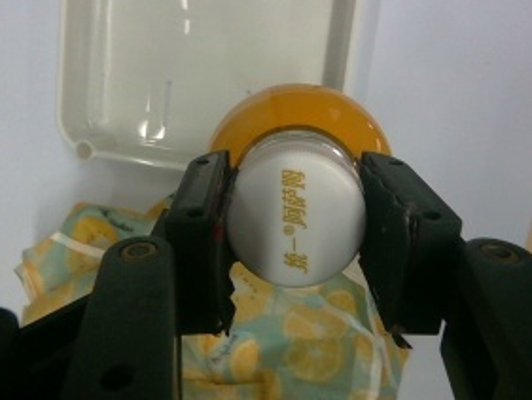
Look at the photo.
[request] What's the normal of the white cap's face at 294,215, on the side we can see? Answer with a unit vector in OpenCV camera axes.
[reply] [-0.05, 0.25, -0.97]
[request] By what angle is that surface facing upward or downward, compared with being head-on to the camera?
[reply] Down by 17 degrees
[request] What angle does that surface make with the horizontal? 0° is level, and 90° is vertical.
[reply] 2 degrees
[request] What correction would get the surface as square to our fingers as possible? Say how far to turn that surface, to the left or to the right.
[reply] Turn it right by 4 degrees
